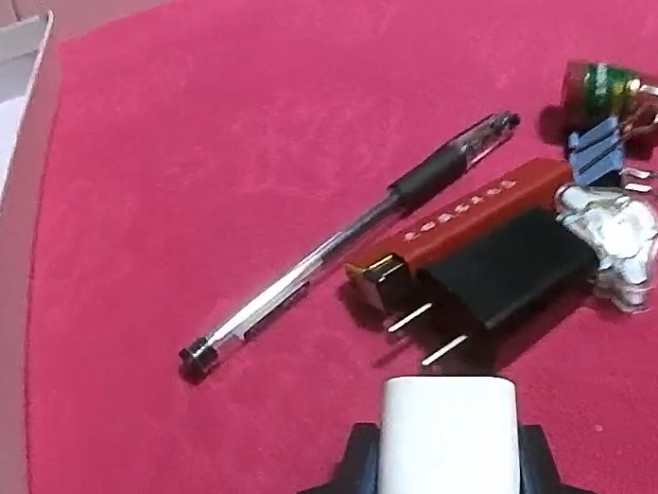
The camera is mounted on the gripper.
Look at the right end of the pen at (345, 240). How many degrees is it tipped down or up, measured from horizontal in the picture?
up by 38 deg
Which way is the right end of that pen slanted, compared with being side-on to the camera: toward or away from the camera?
away from the camera
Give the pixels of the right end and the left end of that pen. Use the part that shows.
(515, 113) and (182, 375)
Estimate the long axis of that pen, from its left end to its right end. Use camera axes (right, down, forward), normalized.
(0.72, -0.56, 0.42)
